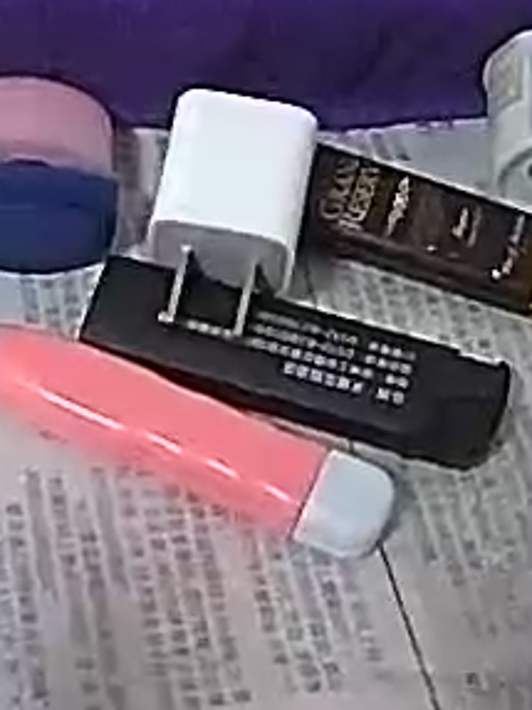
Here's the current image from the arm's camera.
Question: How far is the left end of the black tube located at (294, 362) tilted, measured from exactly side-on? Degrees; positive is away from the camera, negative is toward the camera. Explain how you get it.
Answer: Ends: left (87, 291); right (502, 431)
Axis, right to left (right, down, forward): x=-0.95, y=-0.32, z=0.00
Result: -1

